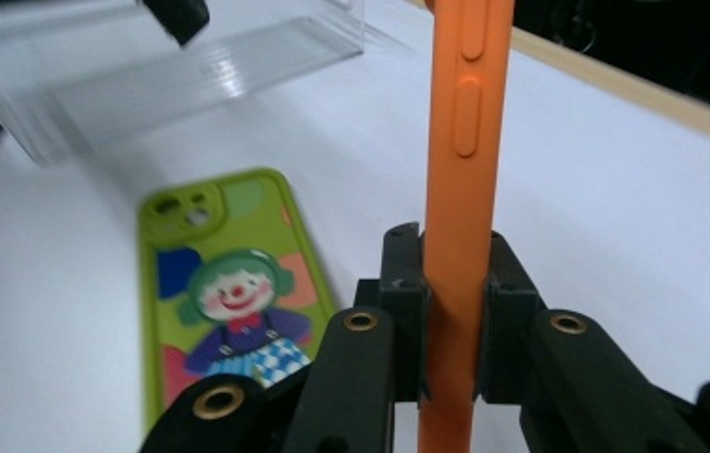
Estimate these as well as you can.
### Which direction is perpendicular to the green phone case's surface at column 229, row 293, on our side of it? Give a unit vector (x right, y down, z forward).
x=-0.02, y=-0.66, z=-0.75

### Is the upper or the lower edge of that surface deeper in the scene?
upper

